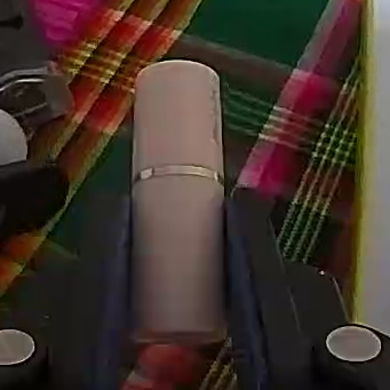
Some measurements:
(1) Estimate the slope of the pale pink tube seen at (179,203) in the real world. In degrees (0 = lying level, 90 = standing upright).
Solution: 8°
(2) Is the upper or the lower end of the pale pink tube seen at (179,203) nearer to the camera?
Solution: lower
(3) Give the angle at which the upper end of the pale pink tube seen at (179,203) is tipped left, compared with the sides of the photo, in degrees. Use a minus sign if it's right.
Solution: 1
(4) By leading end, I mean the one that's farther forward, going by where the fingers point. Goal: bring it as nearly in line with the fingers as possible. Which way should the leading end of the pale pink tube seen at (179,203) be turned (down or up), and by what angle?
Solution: turn it 40° down
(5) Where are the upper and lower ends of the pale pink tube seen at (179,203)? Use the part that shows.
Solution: (177,59) and (181,346)
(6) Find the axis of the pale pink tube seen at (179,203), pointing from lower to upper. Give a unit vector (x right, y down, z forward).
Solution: (-0.02, -0.93, 0.37)
